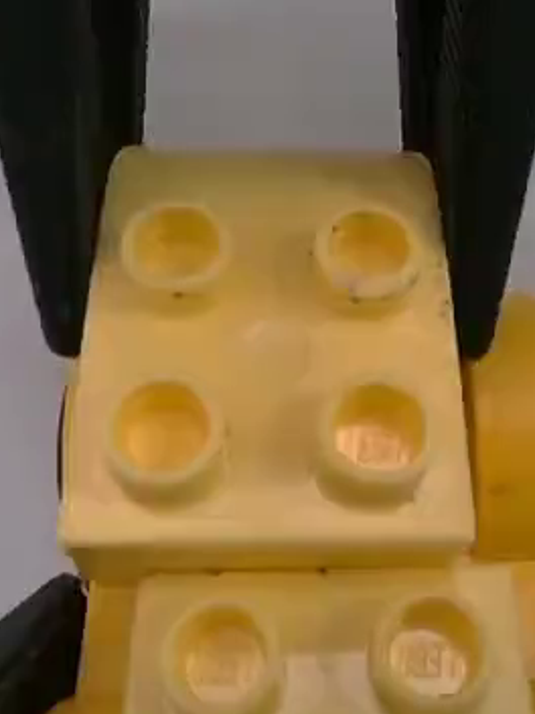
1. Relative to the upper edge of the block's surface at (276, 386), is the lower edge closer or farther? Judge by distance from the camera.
Closer.
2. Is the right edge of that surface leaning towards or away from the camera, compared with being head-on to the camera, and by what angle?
Towards the camera by 2 degrees.
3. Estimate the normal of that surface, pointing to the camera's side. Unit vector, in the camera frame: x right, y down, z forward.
(-0.04, -0.42, -0.91)
